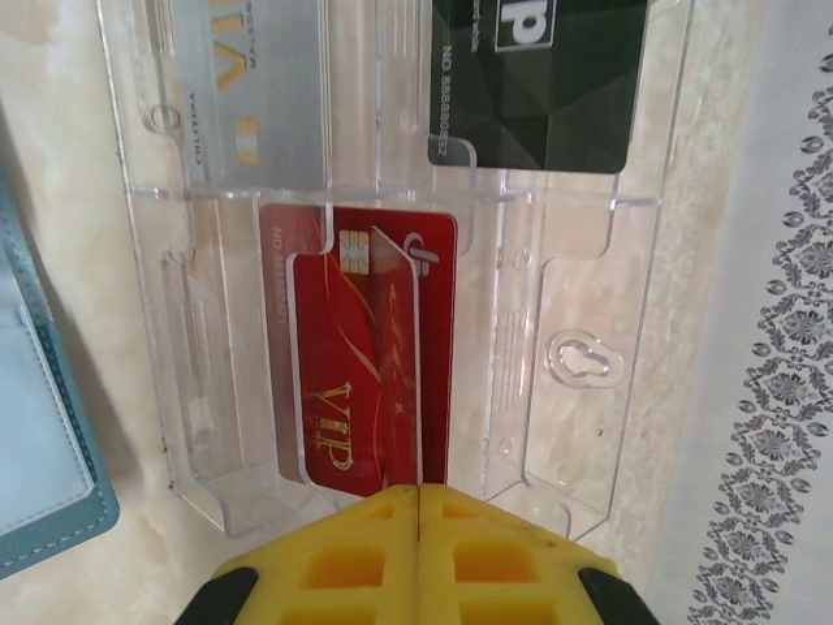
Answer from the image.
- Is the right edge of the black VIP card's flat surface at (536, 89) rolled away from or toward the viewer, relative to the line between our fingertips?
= toward the viewer
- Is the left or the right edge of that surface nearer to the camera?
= the right edge
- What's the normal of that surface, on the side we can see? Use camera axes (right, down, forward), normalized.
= [-0.59, 0.24, -0.77]
